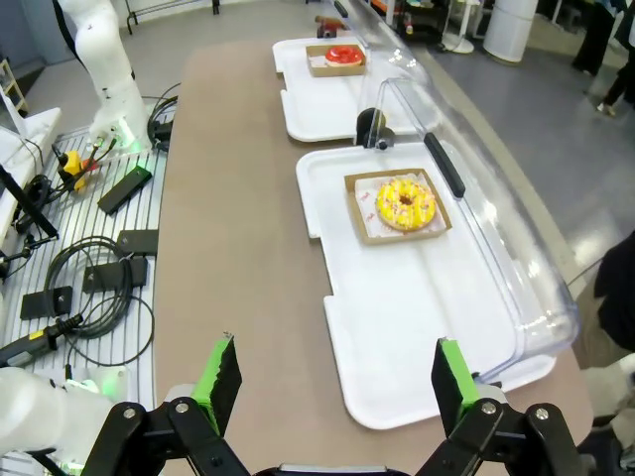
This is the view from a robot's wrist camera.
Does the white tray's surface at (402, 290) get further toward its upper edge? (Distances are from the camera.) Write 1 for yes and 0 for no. 1
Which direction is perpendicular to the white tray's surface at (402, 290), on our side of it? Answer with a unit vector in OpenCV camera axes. x=0.00, y=-0.56, z=-0.83
